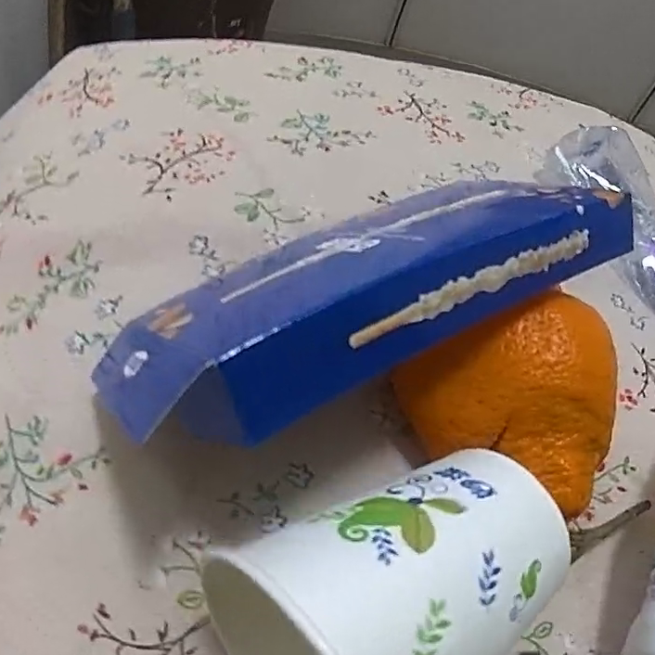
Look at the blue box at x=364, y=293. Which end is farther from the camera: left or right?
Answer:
Right.
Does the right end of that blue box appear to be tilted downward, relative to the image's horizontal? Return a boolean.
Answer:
False
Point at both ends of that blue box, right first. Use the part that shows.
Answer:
x=631, y=203 and x=112, y=422
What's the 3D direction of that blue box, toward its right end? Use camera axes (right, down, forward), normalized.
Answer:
x=0.85, y=-0.39, z=0.36
